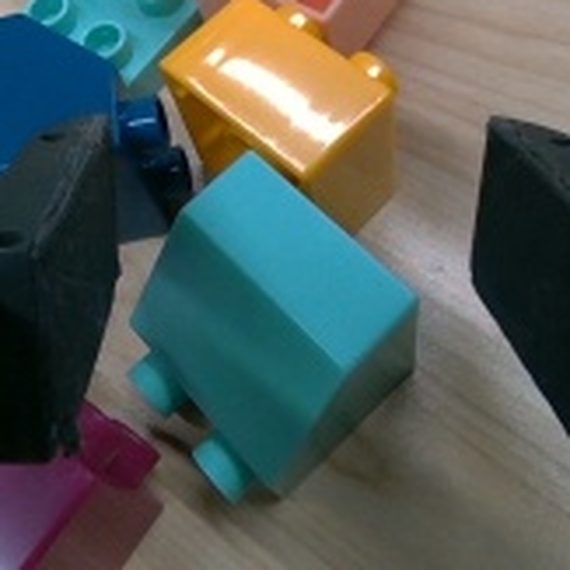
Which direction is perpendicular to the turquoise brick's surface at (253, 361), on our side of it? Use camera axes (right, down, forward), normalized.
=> (-0.63, 0.26, -0.73)
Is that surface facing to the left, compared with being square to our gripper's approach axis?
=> yes
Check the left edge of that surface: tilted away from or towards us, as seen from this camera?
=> away from us
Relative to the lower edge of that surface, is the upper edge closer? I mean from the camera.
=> yes
